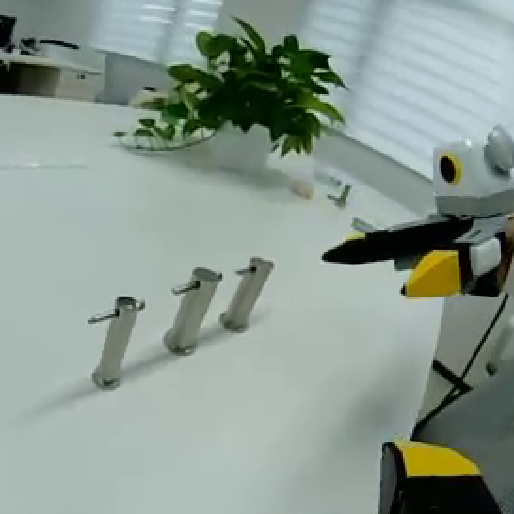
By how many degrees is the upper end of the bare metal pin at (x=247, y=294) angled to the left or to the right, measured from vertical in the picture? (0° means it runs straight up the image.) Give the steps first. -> Ends: upper (x=263, y=258); lower (x=230, y=330)
Result: 24 deg right
